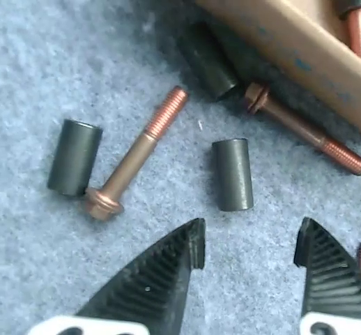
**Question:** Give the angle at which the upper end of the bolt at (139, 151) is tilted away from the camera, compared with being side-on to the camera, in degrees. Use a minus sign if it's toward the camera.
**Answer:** -3

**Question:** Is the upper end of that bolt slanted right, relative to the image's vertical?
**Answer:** Yes

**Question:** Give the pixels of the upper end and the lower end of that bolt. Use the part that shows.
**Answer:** (183, 89) and (93, 217)

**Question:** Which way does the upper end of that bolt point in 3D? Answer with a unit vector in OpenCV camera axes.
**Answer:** x=0.56, y=-0.83, z=-0.02

